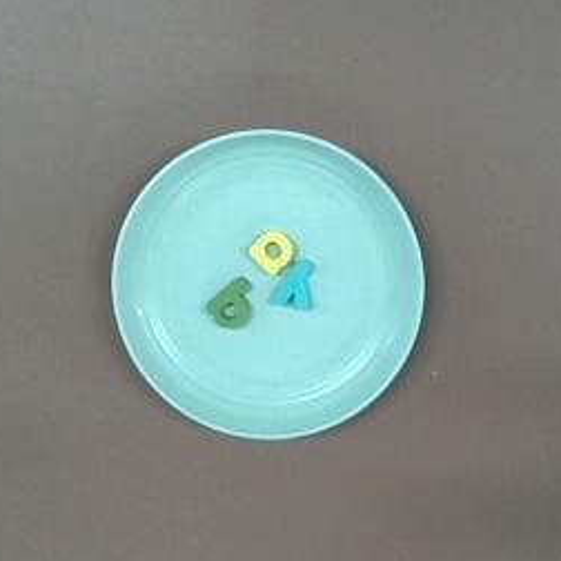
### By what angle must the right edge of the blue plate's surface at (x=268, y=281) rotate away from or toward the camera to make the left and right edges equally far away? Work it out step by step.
Normal (right, down, forward): [-0.06, 0.16, -0.99]
Result: Turn it 4° away from the camera.

